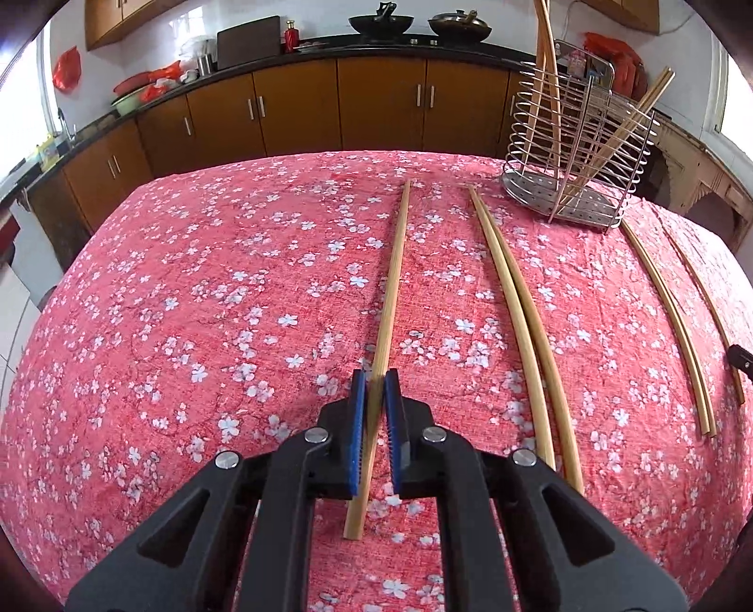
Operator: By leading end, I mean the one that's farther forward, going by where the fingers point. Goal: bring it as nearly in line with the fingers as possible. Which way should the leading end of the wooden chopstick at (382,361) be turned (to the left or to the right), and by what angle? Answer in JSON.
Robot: {"turn": "left", "degrees": 10}
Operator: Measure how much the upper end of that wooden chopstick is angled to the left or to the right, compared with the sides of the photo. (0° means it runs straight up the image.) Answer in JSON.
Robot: {"direction": "right", "degrees": 8}
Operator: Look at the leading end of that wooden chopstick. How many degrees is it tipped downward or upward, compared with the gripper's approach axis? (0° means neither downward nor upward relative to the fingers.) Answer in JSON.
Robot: {"direction": "up", "degrees": 36}
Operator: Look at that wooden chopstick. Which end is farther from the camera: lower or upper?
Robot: Upper.
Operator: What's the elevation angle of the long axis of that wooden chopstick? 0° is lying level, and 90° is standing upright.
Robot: 0°.
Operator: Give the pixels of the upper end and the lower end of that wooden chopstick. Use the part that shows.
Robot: (406,179) and (353,540)
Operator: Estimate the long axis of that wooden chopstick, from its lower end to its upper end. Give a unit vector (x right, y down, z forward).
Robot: [0.14, -0.77, 0.62]
